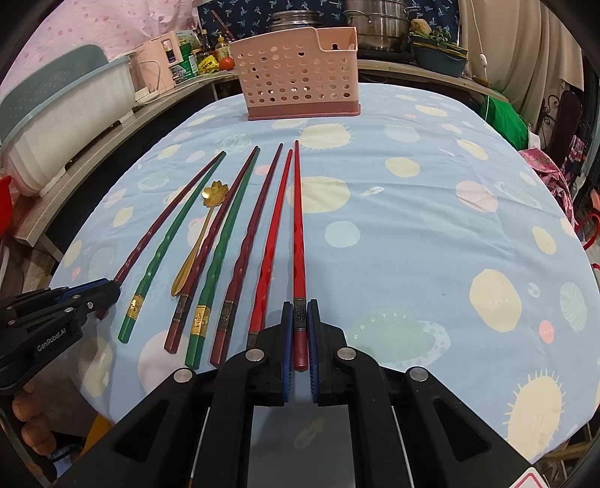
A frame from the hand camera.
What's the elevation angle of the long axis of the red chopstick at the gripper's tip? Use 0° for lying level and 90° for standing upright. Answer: 2 degrees
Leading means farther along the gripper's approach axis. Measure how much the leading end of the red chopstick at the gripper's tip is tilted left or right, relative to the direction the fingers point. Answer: 2 degrees left
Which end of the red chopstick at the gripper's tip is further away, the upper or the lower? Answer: Upper
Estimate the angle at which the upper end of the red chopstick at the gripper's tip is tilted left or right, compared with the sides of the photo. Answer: 1 degree left
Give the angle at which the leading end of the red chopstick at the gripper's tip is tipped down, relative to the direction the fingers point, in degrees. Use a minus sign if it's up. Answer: -36
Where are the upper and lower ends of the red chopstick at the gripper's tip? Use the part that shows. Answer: (296, 140) and (301, 371)
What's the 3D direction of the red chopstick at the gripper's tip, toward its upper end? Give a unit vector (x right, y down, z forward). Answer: (-0.02, -0.75, 0.66)
